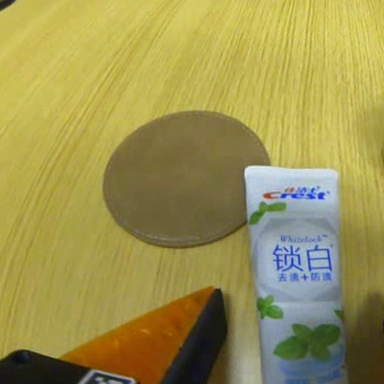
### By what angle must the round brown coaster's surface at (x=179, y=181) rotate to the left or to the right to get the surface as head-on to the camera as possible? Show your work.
Normal (right, down, forward): (-0.18, -0.48, -0.86)
Result: Turn it right by 14°.

